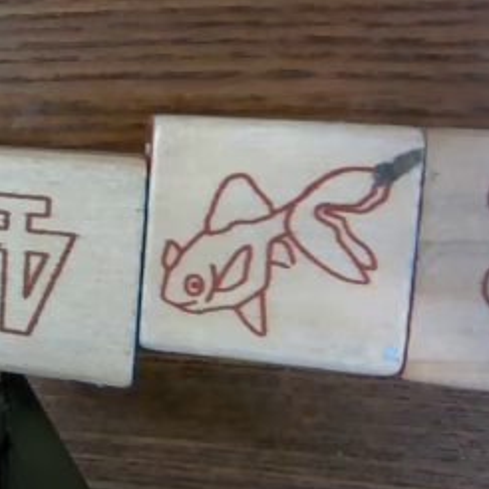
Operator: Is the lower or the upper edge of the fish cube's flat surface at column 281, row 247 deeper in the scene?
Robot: Lower.
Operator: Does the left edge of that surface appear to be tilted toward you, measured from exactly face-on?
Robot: Yes.
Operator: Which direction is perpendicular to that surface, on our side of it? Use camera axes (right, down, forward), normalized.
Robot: (0.15, 0.18, -0.97)
